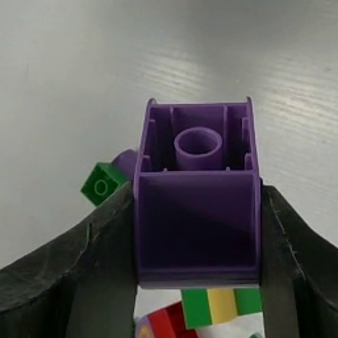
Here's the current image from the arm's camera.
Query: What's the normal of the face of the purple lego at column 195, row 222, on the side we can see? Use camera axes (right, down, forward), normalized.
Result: [-0.08, 0.18, -0.98]
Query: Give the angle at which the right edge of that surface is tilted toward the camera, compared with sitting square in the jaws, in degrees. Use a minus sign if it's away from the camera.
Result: -1
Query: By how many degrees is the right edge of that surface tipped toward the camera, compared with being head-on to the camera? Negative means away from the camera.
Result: 2
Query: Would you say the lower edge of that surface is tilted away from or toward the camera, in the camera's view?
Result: Away
